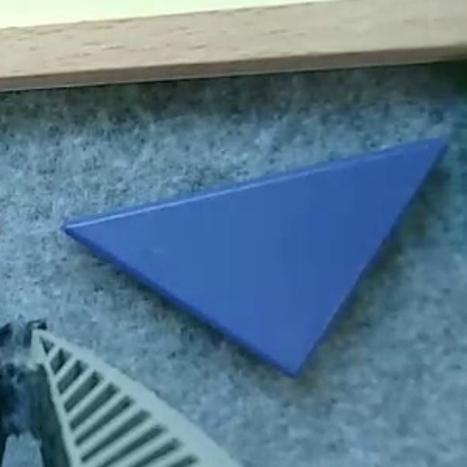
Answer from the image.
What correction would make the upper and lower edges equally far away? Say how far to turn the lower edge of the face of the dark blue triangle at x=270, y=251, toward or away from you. turn it 3 deg away from me
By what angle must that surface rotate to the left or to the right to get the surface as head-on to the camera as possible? turn it 7 deg left
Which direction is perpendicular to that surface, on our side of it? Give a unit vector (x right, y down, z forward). x=0.08, y=-0.08, z=-0.99
